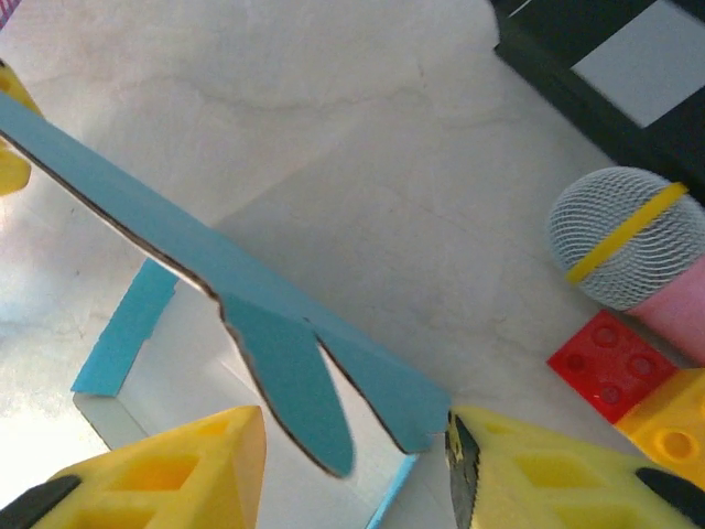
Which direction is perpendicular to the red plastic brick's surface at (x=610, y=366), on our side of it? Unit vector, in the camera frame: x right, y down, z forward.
[-0.45, -0.20, -0.87]
